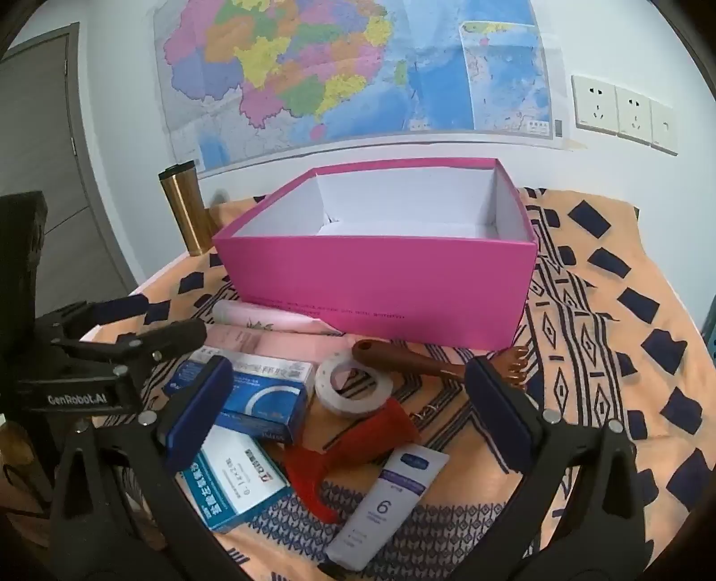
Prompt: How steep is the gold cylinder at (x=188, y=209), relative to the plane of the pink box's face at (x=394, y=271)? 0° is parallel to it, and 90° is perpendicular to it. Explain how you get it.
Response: Ends: upper (x=176, y=164); lower (x=204, y=253)
Axis, lower to upper (right, down, forward): x=-0.08, y=-0.80, z=-0.59
Other normal: x=-0.33, y=0.63, z=-0.70
Result: 3°

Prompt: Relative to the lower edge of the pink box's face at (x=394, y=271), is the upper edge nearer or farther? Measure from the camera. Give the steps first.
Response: Normal (right, down, forward): x=-0.33, y=0.63, z=-0.70
Result: nearer

